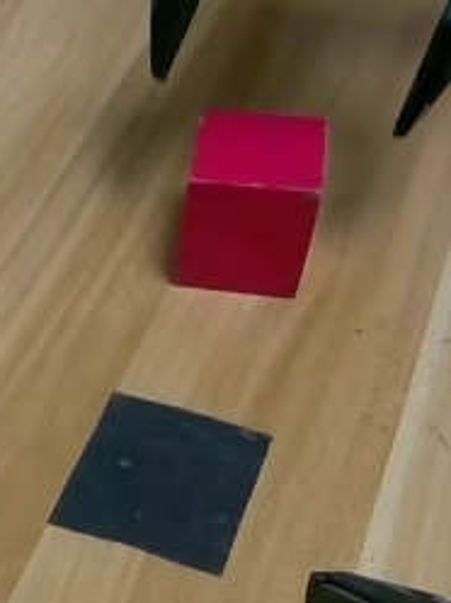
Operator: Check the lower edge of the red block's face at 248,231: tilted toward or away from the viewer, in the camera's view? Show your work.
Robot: Normal (right, down, forward): [-0.10, 0.58, -0.81]
Result: away from the viewer
